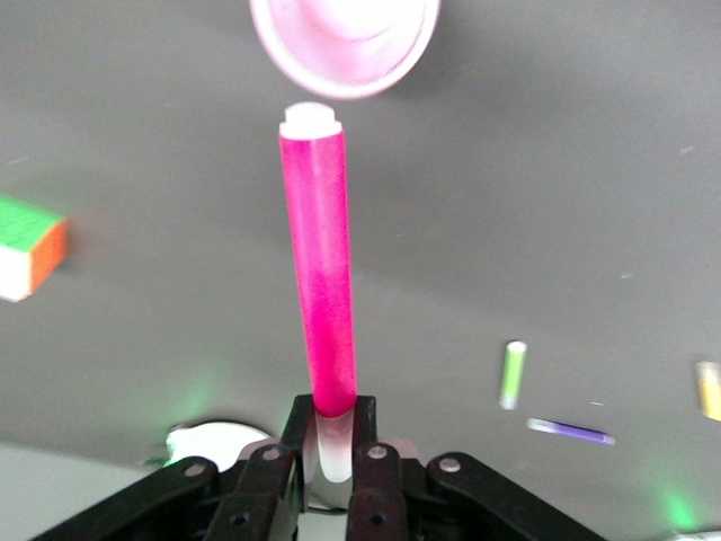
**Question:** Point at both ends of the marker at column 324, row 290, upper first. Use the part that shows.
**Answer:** column 308, row 102 and column 341, row 481

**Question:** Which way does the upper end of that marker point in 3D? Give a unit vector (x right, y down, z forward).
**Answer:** [-0.03, -0.84, -0.54]

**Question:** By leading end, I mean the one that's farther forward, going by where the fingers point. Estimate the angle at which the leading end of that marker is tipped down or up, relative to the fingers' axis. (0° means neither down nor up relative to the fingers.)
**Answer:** 61° down

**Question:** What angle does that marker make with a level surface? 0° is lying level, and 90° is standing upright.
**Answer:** 8°

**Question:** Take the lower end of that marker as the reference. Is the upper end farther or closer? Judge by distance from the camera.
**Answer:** closer

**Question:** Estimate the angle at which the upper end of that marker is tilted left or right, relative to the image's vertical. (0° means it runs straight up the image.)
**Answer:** 5° left

